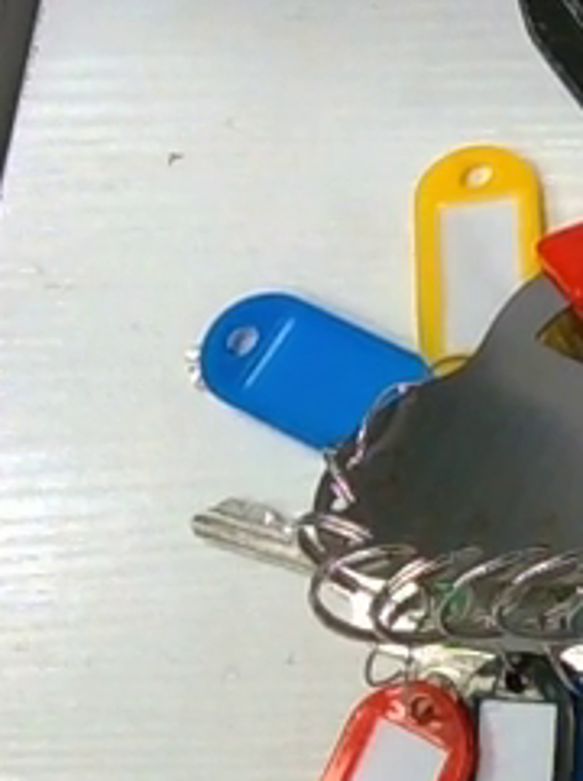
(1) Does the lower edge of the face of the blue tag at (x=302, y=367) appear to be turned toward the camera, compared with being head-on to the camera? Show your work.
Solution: Normal (right, down, forward): [-0.49, -0.33, -0.81]
Result: yes
